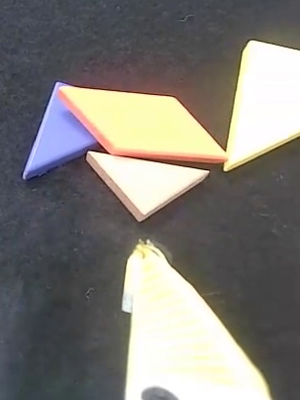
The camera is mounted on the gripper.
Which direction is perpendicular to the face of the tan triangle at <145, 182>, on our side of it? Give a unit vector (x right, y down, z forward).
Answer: [0.25, -0.36, -0.90]
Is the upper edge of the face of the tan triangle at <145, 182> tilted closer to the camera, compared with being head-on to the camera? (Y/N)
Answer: N
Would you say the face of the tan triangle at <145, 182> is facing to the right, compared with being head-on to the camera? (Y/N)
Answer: Y
